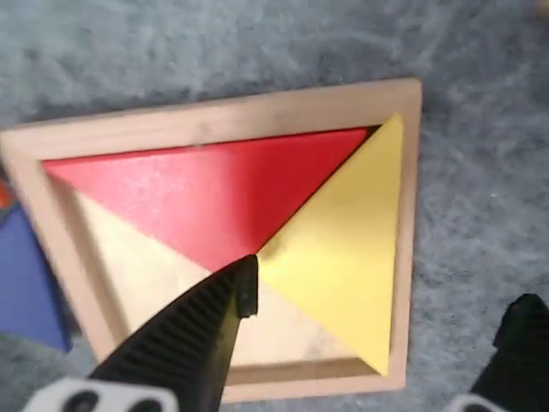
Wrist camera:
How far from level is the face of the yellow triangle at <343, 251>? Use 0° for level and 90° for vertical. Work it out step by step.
Normal (right, down, forward): [-0.05, 0.44, -0.90]
Up: [-0.04, 0.44, -0.90]
Result: 1 degree
